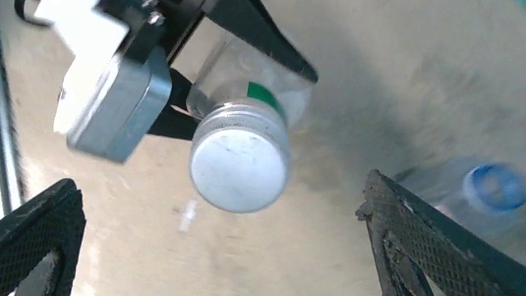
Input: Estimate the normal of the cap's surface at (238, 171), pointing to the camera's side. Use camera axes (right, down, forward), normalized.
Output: (-0.05, 0.49, -0.87)
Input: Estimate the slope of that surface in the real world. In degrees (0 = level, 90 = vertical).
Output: 47 deg
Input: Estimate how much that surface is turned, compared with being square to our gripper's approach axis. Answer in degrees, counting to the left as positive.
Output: 8
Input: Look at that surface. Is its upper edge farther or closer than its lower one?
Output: Closer
